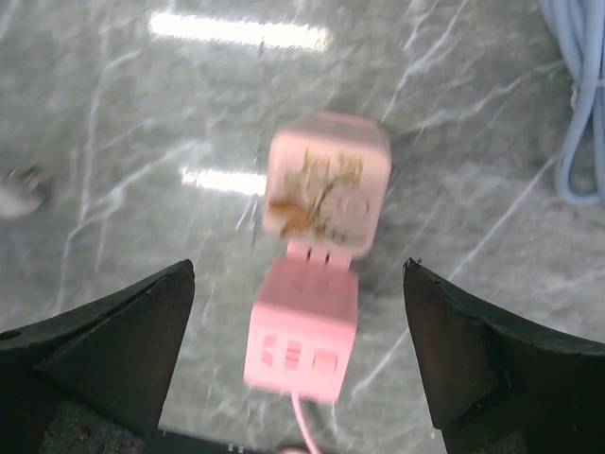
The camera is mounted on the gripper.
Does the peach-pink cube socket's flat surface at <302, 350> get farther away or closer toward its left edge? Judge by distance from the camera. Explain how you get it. Normal (right, down, forward): x=-0.23, y=0.34, z=-0.91
Result: Farther away
